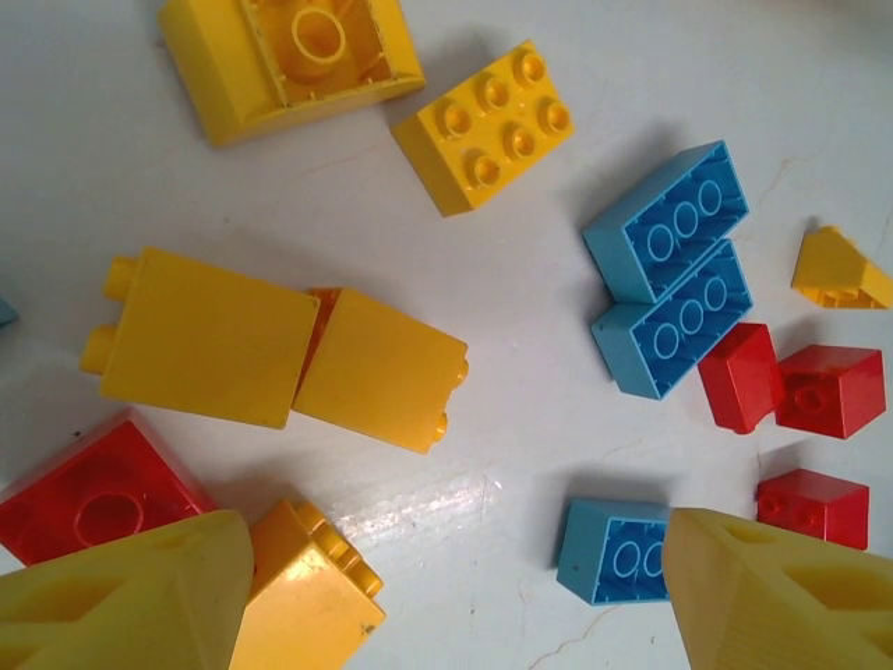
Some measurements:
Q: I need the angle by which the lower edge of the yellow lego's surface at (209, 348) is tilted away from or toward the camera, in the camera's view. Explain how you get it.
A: Normal (right, down, forward): (0.47, 0.07, -0.88)
Result: Away by 5 degrees.
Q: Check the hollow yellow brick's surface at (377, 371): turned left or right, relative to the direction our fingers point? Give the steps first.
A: Normal (right, down, forward): (0.48, 0.07, -0.88)
Fingers: (0.01, -0.43, 0.90)
Result: Right.
